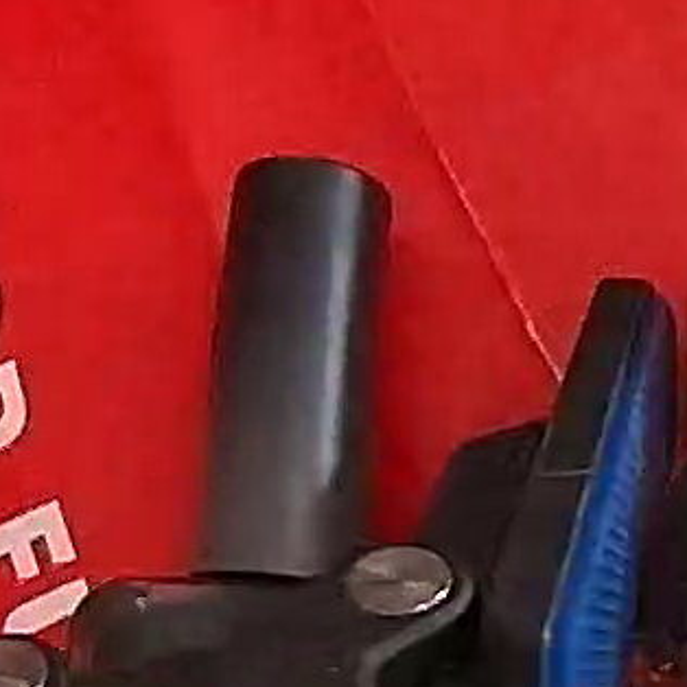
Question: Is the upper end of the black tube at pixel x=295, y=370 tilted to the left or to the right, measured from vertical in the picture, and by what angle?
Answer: Right by 5°

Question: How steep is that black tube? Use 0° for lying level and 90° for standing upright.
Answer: 3°

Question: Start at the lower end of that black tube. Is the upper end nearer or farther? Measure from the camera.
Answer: Farther

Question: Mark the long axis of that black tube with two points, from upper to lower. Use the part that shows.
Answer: x=320, y=158 and x=279, y=582

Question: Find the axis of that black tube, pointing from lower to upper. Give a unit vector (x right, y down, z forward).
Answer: x=0.10, y=-0.91, z=0.39

